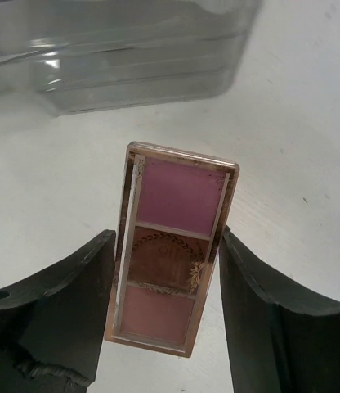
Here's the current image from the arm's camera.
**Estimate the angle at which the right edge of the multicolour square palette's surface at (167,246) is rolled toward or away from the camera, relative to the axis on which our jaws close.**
2 degrees toward

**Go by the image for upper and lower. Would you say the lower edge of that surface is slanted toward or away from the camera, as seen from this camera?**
away

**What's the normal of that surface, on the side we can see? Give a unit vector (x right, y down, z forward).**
(-0.08, 0.27, -0.96)

